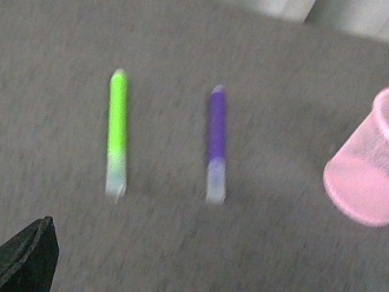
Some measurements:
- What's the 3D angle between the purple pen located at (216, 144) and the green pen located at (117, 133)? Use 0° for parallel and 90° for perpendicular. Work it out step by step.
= Ends: upper (218, 86); lower (215, 203)
Axis, lower to upper (right, down, forward): x=0.05, y=-0.75, z=0.65
Other ends: upper (119, 69); lower (115, 197)
Other axis, lower to upper: x=-0.08, y=-0.77, z=0.63
Result: 8 degrees
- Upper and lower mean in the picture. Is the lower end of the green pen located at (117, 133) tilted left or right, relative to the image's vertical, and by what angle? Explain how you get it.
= Ends: lower (115, 197); upper (119, 69)
Result: left by 2 degrees
